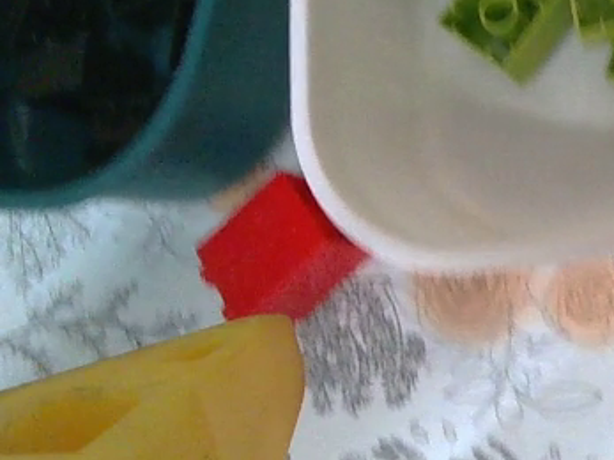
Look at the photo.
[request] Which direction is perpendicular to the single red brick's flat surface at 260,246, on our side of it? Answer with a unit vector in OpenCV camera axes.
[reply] [-0.56, -0.10, -0.82]
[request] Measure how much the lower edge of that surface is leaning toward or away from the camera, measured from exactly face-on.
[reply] 6° toward.
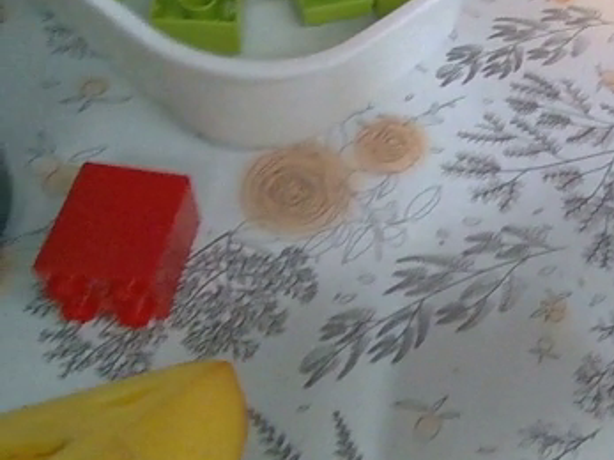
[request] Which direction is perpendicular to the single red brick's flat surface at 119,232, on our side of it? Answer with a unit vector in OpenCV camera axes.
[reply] [0.00, -0.45, -0.89]
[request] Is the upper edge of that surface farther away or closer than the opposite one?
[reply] Farther away.
